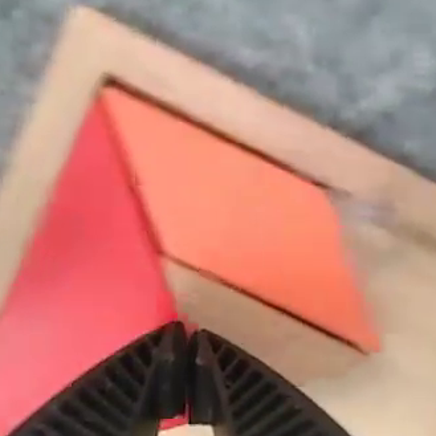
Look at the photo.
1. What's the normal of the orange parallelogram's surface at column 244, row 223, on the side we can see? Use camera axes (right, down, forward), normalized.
(-0.01, 0.13, -0.99)
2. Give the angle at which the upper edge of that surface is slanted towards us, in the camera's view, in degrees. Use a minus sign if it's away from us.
8
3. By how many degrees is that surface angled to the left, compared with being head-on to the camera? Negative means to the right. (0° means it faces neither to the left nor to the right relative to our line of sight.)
-2
